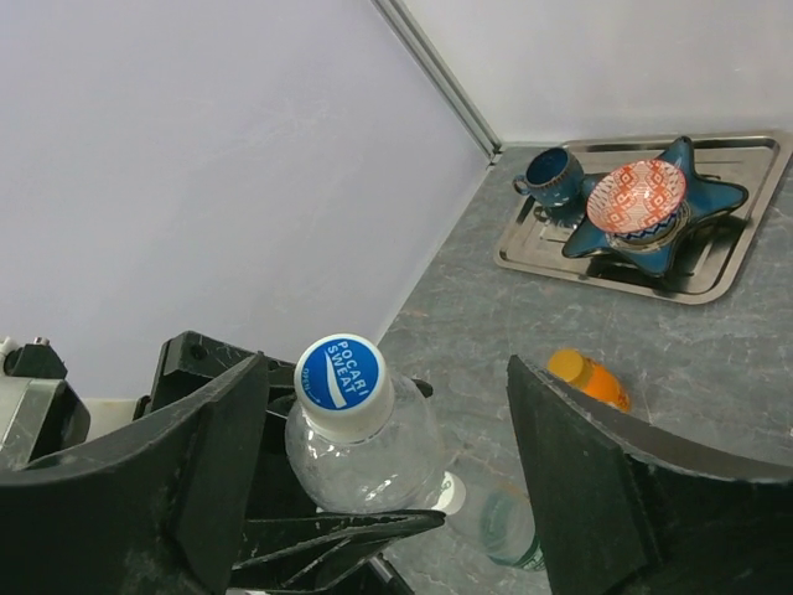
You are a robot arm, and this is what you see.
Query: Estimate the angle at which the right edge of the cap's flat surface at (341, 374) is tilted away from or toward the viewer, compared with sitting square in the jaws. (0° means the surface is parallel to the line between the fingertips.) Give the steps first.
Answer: Normal (right, down, forward): [0.04, -0.47, -0.88]
Line between the fingertips: [1.00, -0.01, 0.01]
Result: Away from the viewer by 2°.
